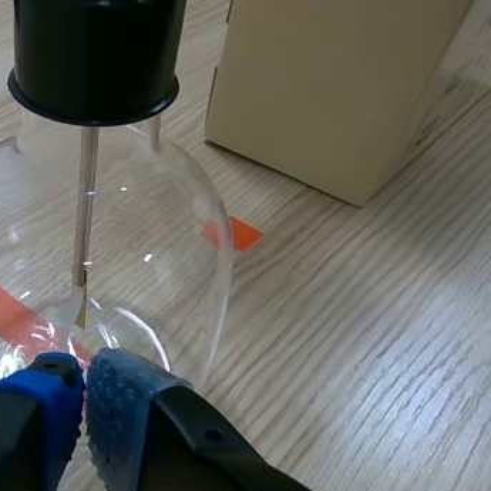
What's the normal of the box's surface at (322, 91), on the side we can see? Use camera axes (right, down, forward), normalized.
[-0.50, 0.43, -0.75]
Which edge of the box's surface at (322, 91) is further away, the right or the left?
the left edge
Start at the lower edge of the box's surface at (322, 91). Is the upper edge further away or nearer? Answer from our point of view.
nearer
